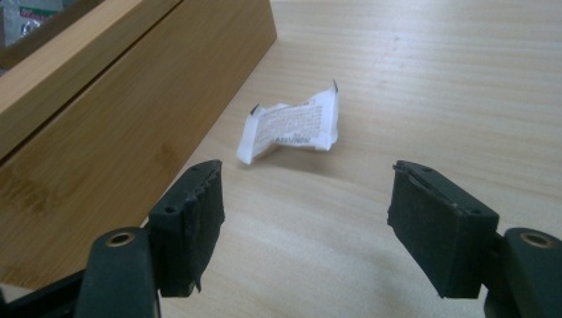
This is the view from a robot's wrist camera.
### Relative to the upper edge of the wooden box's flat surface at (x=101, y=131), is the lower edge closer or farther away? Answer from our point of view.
Farther away.

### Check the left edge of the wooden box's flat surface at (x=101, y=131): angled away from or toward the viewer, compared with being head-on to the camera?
Toward the viewer.

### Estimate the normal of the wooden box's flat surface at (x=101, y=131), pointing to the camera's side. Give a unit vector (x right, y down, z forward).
(0.88, 0.25, -0.39)

